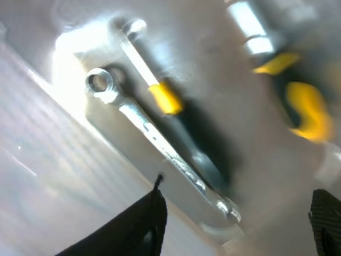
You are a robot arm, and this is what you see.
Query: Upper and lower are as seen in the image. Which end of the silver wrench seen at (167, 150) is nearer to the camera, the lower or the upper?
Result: Upper.
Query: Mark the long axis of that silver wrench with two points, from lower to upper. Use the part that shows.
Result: (237, 224) and (92, 69)
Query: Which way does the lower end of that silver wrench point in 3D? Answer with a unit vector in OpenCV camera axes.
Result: [0.64, 0.74, 0.21]
